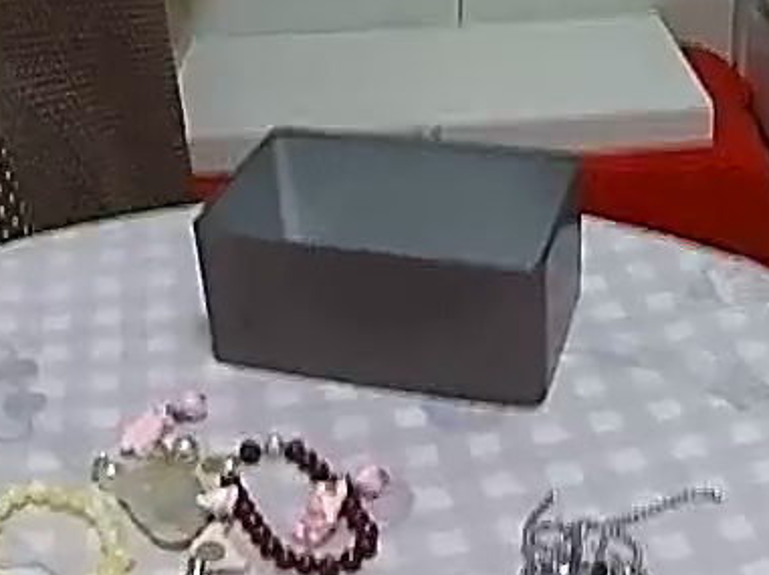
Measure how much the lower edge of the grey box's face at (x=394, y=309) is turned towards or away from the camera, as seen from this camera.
34° away
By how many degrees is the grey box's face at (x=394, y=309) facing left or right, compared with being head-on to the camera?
19° left
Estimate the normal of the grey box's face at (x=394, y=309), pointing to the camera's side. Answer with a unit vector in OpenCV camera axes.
x=-0.28, y=0.53, z=-0.80
